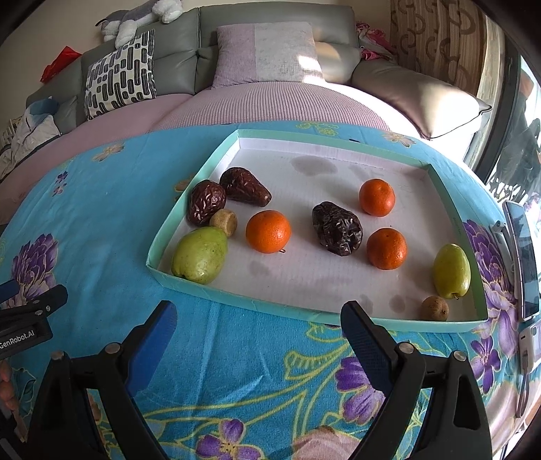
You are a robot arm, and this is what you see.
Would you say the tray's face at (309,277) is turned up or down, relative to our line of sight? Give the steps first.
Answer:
Normal (right, down, forward): [-0.01, -0.65, -0.76]
Result: Up
